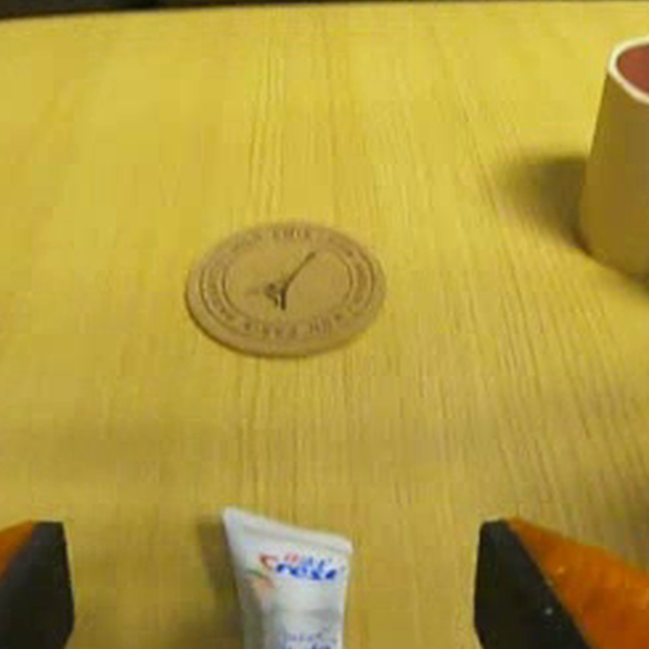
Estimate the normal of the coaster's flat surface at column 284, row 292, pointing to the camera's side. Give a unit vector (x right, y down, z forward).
[0.00, -0.62, -0.79]

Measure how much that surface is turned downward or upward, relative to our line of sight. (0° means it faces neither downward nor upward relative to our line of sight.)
Upward by 41 degrees

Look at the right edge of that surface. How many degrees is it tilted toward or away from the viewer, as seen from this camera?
Toward the viewer by 3 degrees

